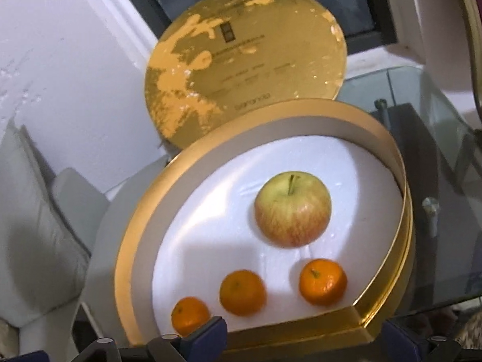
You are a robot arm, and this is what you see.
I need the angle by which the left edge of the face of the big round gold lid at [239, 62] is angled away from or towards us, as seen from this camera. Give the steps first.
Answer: Normal (right, down, forward): x=-0.27, y=-0.06, z=-0.96
Result: Away from us by 17°.
